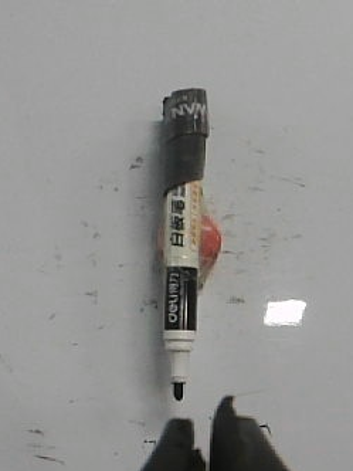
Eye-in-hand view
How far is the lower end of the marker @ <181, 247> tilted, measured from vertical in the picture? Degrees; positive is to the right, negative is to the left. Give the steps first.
Ends: lower <176, 399>; upper <186, 88>
Result: -2
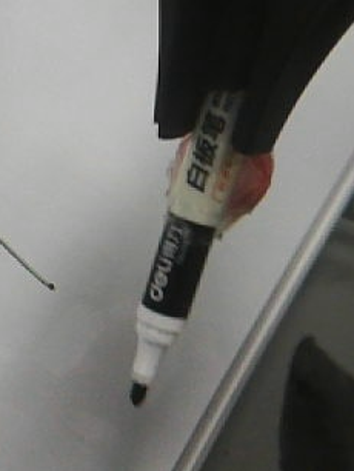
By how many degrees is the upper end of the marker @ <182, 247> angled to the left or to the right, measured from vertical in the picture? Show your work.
Ends: upper <230, 90>; lower <134, 403>
Result: right by 17 degrees
